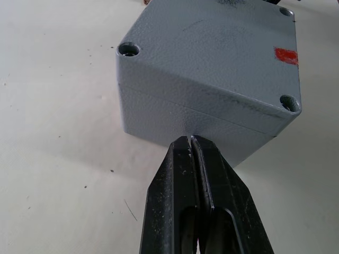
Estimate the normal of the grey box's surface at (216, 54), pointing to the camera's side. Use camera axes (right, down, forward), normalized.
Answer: [0.16, -0.54, -0.83]
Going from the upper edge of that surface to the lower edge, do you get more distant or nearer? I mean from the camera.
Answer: nearer
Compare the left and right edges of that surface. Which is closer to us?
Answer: left
